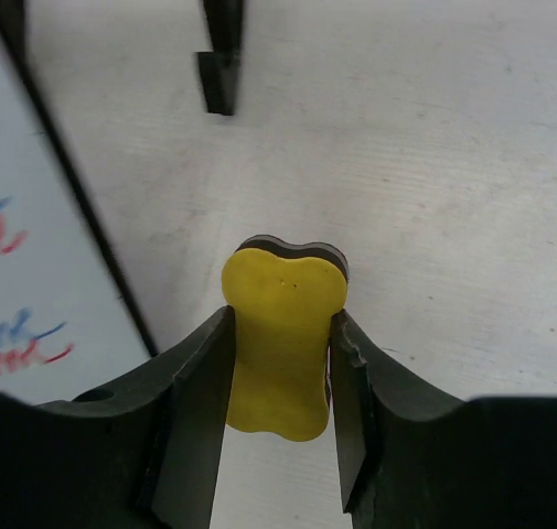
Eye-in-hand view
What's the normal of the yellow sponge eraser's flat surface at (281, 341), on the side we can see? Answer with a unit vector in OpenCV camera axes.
[-0.16, 0.31, -0.94]

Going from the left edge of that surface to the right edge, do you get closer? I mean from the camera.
Yes.

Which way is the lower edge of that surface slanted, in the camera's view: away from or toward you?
Away.

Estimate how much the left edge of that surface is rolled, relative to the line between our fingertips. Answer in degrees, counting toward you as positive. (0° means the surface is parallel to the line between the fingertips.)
-6

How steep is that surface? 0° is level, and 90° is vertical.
16 degrees.

